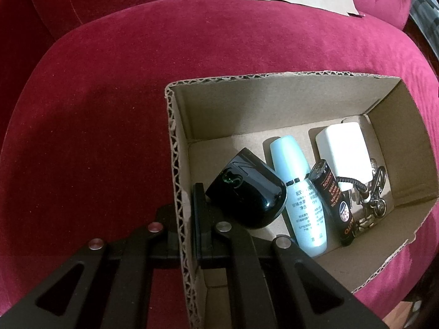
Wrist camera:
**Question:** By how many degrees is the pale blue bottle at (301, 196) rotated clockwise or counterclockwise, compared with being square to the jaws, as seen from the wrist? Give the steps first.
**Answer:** Ends: upper (281, 136); lower (314, 256)
Axis, lower to upper (right, down, forward): (-0.27, -0.94, 0.19)
Fingers: (-0.15, -0.39, 0.91)
Result: CCW by 17°

